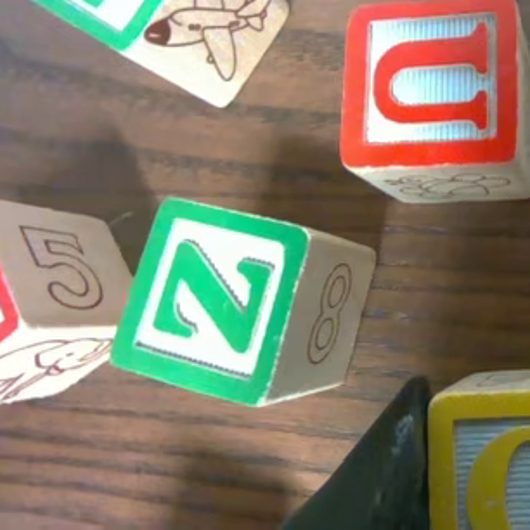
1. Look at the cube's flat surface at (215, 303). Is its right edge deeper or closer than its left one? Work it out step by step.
Normal (right, down, forward): (-0.51, -0.11, -0.85)
Result: closer
